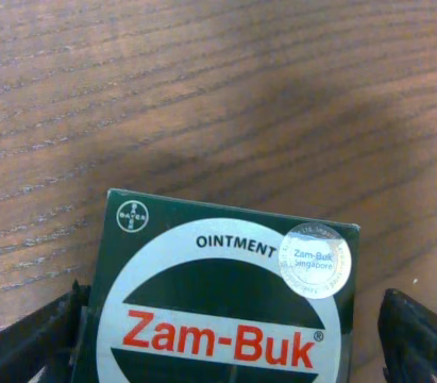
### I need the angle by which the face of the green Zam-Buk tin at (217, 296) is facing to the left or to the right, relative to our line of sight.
left by 1 deg

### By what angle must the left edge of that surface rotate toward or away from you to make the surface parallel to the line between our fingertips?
turn it away from me by 2 deg

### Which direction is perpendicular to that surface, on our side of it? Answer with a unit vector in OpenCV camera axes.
x=-0.01, y=-0.15, z=-0.99

